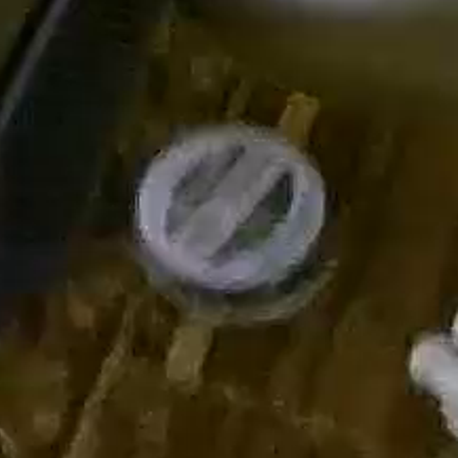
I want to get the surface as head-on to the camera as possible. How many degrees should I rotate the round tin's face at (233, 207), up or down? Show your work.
Normal (right, down, forward): x=-0.15, y=-0.45, z=-0.88
Result: Turn it 28 degrees down.
